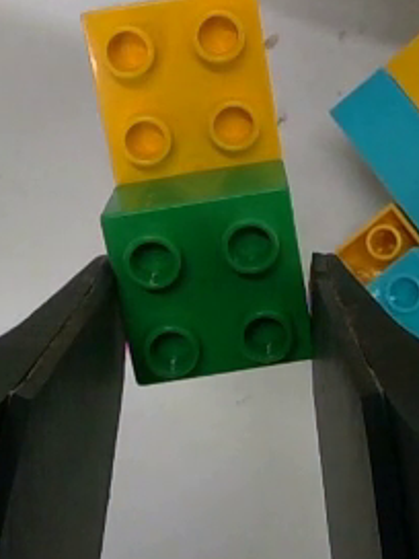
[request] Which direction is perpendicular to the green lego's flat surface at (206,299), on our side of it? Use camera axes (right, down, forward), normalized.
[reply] [-0.05, 0.32, -0.95]
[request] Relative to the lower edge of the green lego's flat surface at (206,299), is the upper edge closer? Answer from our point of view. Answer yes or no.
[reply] Yes
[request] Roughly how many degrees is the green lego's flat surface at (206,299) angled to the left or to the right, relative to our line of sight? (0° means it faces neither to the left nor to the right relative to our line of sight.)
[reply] 3° to the left
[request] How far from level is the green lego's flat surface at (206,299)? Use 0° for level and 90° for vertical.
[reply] 31°
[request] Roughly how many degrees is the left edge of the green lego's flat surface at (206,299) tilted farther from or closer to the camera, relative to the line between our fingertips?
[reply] 0°
